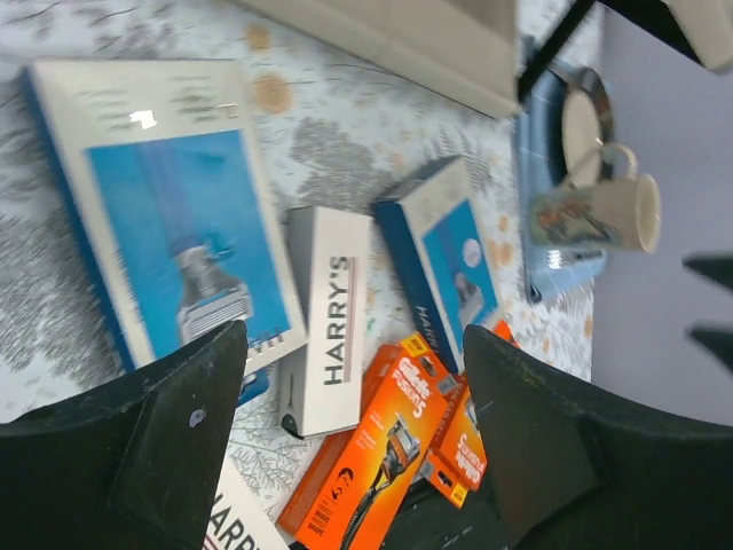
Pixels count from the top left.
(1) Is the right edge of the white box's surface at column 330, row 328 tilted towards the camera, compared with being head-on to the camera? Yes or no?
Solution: No
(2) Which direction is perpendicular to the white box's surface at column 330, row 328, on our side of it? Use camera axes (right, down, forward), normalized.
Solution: [0.69, 0.02, -0.72]
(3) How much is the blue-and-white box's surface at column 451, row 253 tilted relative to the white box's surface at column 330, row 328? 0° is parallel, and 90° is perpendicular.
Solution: 2 degrees
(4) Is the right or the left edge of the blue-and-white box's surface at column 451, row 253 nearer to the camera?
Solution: The left edge
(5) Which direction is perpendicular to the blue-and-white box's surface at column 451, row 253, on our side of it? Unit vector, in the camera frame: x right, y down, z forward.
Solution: [0.72, 0.02, -0.70]
